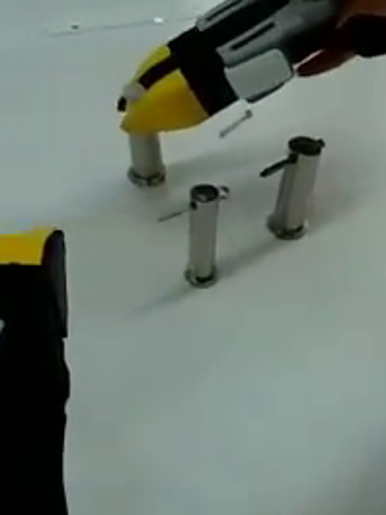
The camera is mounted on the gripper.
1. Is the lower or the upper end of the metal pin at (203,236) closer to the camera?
The upper end.
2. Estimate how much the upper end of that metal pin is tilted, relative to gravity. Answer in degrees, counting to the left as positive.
1
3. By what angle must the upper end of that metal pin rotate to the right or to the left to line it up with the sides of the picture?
Turn it to the left by 3°.
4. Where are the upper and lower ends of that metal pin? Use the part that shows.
(205,184) and (201,287)
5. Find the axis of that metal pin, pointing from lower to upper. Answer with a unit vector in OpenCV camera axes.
[0.02, -0.64, -0.77]
